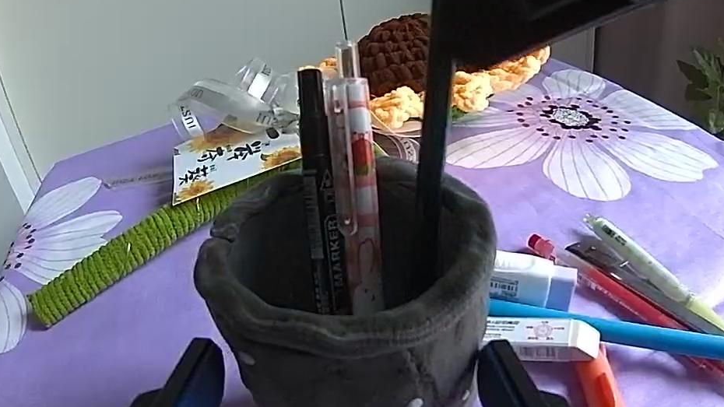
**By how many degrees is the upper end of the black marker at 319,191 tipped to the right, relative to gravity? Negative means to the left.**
5

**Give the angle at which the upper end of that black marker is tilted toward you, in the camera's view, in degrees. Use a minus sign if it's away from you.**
-2

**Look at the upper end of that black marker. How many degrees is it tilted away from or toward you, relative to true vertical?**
away by 32°

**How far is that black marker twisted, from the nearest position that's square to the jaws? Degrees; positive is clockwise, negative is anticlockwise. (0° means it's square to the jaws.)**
-6

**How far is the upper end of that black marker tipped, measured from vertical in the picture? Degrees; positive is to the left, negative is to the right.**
6

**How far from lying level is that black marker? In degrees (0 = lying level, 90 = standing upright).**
58°

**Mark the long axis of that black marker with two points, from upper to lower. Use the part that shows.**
307,67 and 333,315

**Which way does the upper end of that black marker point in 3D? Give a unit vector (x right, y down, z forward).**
[-0.10, -0.99, -0.01]

